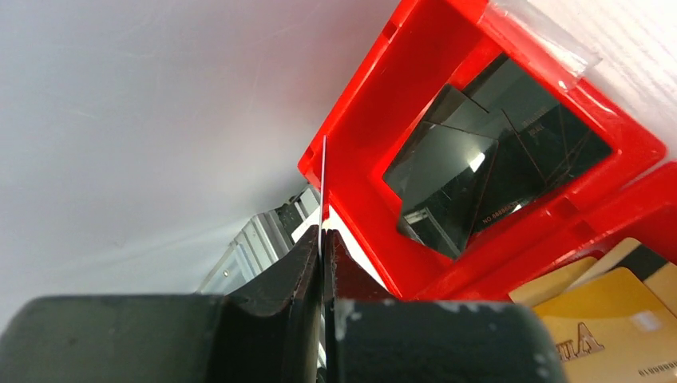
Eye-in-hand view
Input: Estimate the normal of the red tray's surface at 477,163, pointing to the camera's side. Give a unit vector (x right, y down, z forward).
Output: x=-0.68, y=0.11, z=-0.73
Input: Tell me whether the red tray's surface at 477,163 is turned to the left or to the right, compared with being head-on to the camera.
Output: Left
